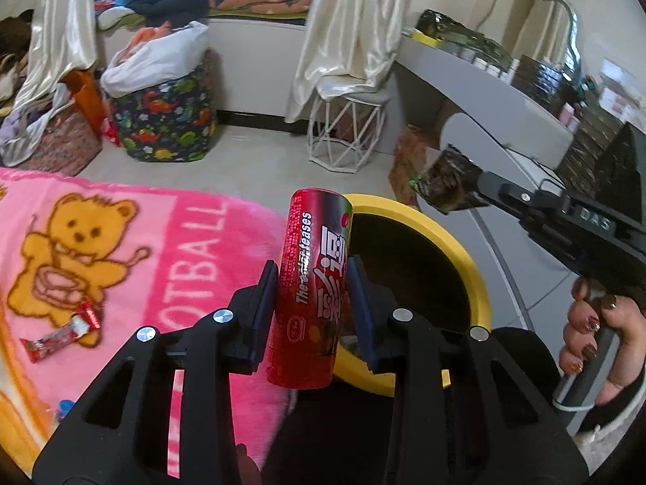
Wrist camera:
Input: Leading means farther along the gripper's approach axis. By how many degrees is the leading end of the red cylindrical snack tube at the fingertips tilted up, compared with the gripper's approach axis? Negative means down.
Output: 56
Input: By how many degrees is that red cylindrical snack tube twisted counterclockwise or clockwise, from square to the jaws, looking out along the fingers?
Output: 9° clockwise
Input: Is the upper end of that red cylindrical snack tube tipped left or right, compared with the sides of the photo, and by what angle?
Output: 7° right
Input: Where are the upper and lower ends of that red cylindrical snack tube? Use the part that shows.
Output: (x=322, y=188) and (x=297, y=390)
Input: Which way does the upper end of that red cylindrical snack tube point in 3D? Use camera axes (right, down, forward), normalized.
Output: (0.11, -0.98, 0.19)
